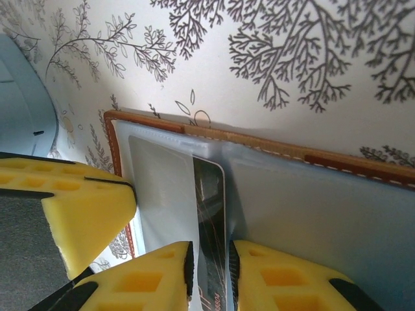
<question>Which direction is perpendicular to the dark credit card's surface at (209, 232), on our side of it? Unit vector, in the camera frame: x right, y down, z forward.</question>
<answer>(-0.68, 0.29, -0.67)</answer>
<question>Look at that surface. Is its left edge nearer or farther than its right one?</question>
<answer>farther</answer>
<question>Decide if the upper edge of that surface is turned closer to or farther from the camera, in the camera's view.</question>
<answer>closer</answer>
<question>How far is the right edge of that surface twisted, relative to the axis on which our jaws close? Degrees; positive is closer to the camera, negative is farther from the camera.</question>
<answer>43</answer>
